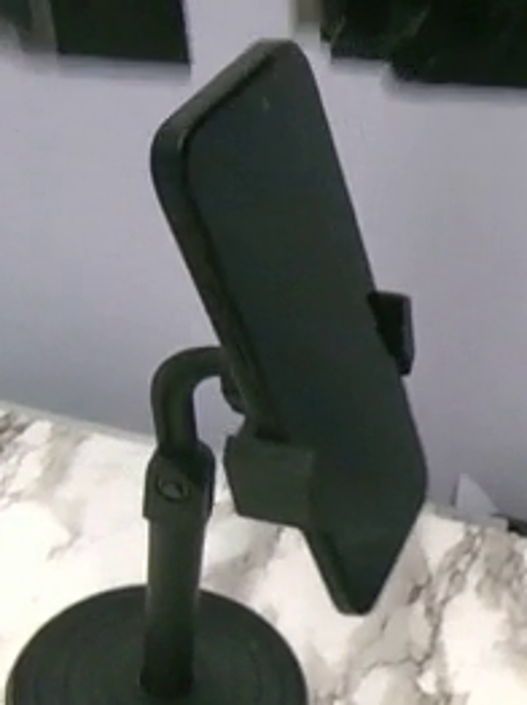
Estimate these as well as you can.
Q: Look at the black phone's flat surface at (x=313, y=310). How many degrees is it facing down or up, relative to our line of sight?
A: 3 degrees up
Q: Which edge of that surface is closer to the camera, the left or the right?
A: the left edge
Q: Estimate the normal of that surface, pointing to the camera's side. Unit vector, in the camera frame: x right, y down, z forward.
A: [0.87, -0.02, -0.49]
